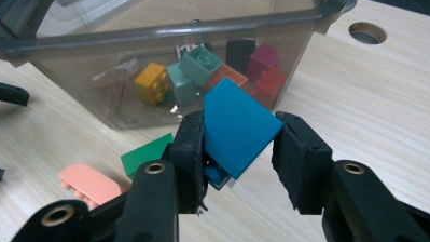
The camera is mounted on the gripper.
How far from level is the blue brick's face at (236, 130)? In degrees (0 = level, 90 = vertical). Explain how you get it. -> Normal (right, down, forward): x=-0.17, y=-0.18, z=-0.97
Up: x=-0.06, y=-0.53, z=-0.84
Result: 23 degrees.
